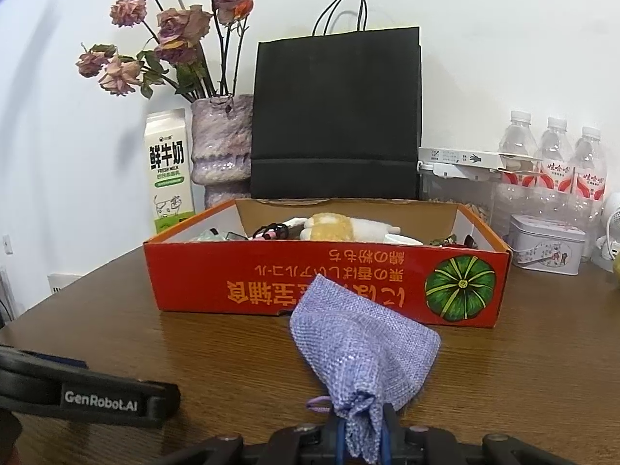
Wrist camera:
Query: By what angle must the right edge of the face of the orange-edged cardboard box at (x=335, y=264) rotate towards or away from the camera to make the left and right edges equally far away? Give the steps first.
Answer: Normal (right, down, forward): [-0.20, 0.30, -0.93]
Result: turn it 9 deg away from the camera
